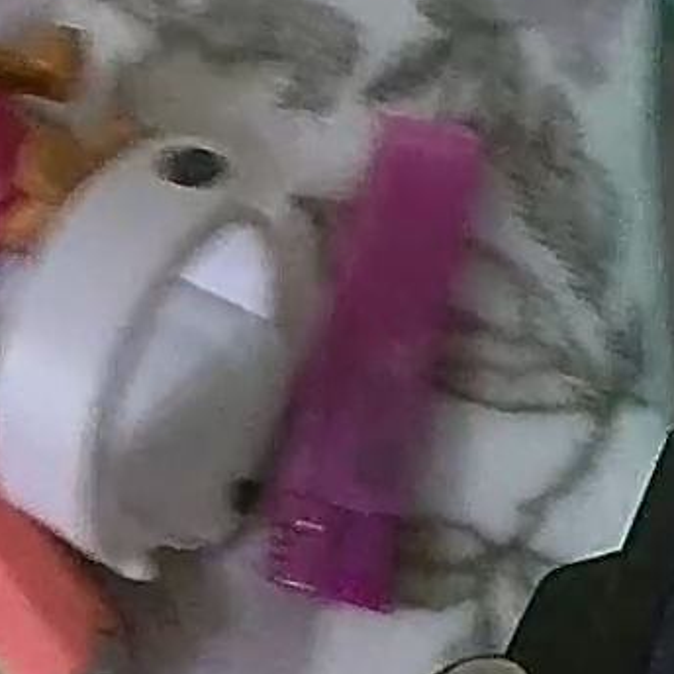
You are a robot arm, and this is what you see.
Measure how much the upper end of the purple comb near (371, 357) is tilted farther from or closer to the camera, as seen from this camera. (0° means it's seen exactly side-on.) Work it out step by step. Ends: upper (439, 120); lower (318, 597)
Axis, lower to upper (right, down, forward): [0.27, -0.92, 0.28]
Result: Farther from the camera by 17 degrees
